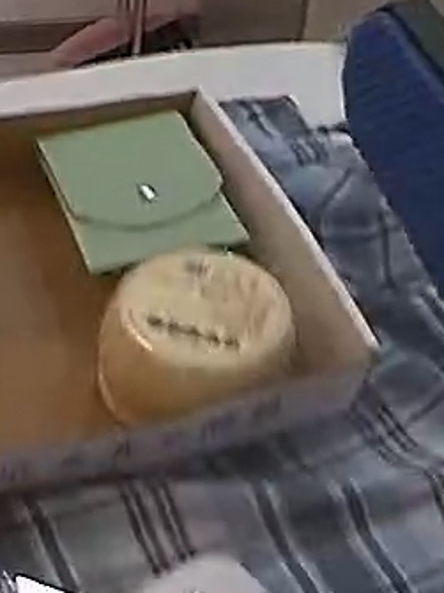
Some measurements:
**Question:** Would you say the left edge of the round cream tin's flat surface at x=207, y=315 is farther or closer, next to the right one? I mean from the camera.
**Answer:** closer

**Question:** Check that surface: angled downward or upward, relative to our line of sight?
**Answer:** up

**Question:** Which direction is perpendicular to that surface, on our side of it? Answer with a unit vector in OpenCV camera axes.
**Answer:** x=0.17, y=-0.69, z=-0.70

